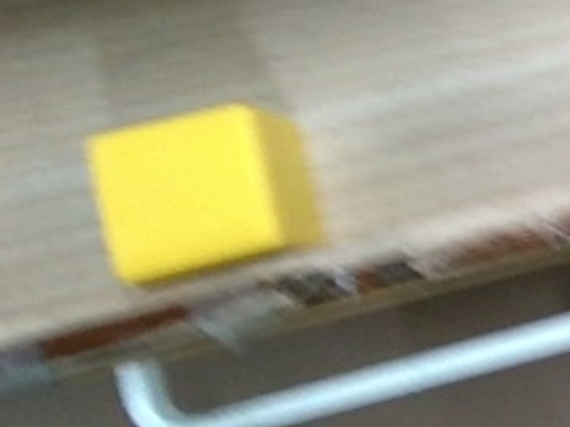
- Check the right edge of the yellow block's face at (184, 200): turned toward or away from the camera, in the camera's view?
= Toward the camera.
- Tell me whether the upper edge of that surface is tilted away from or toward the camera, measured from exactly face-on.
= Away from the camera.
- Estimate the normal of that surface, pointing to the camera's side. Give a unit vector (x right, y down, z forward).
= x=-0.34, y=-0.15, z=-0.93
